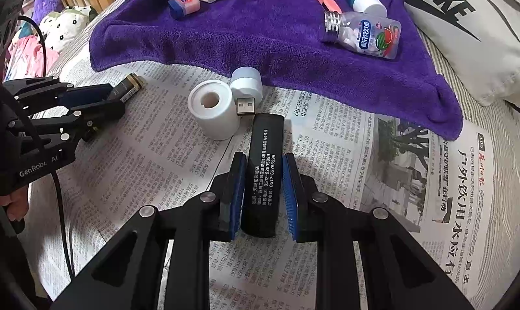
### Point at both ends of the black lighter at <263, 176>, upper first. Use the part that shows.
<268, 113> and <258, 237>

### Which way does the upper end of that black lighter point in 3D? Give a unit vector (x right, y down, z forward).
[0.08, -0.96, 0.28]

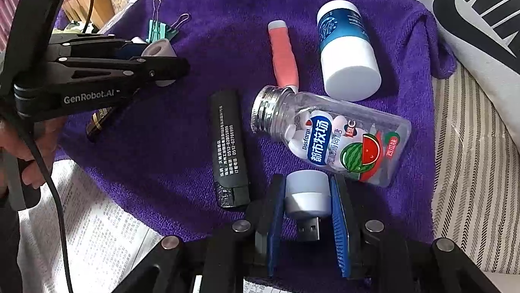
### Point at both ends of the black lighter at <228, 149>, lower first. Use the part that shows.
<234, 208> and <225, 90>

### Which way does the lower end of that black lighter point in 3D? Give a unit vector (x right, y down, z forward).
[0.12, 0.89, -0.44]

